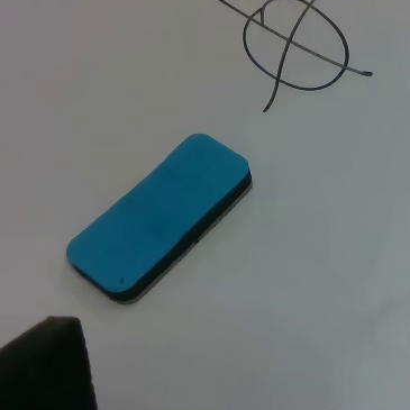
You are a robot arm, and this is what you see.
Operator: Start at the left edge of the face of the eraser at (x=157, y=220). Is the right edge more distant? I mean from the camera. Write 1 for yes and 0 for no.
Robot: 0
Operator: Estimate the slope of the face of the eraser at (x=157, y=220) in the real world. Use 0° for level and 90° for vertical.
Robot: 0°
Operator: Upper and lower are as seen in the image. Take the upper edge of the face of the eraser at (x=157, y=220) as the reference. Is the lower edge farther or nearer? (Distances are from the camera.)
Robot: nearer
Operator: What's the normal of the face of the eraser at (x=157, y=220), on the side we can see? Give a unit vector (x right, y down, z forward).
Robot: [-0.20, -0.56, -0.80]
